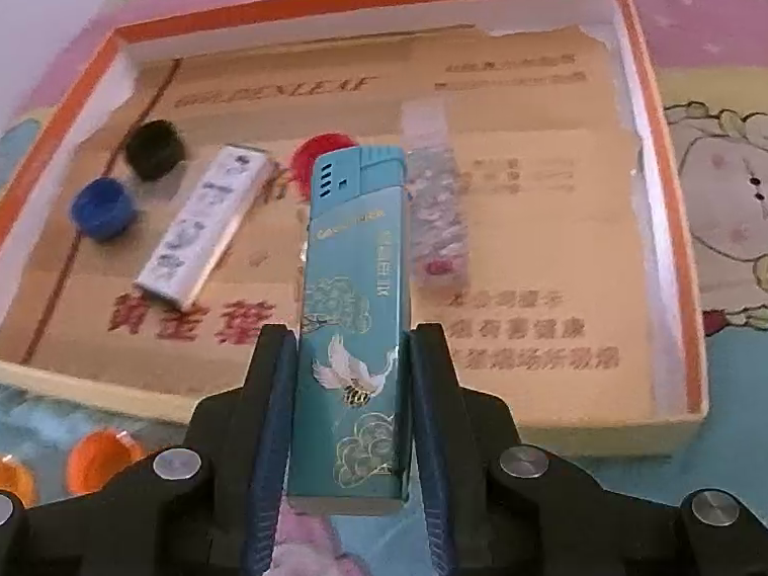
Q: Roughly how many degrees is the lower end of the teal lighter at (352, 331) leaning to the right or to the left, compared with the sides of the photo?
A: Left by 2 degrees
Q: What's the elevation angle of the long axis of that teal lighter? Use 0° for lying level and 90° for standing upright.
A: 8 degrees
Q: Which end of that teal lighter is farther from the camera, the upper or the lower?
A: Upper
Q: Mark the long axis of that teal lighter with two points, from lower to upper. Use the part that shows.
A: (347, 514) and (358, 146)
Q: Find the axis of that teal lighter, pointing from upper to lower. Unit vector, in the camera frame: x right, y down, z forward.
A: (0.00, 0.90, -0.43)
